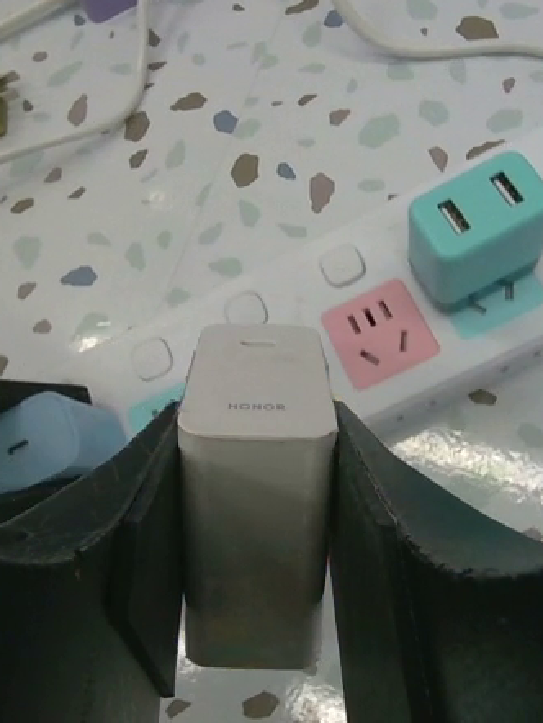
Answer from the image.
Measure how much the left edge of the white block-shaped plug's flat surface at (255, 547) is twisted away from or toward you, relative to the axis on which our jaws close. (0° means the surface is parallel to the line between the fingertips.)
Toward me by 1°.

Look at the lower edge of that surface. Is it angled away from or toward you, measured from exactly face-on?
Away from me.

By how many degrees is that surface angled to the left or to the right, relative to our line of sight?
To the right by 1°.

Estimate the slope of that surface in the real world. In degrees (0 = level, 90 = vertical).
45°.

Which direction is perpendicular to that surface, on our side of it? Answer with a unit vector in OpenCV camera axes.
[0.03, 0.42, -0.91]

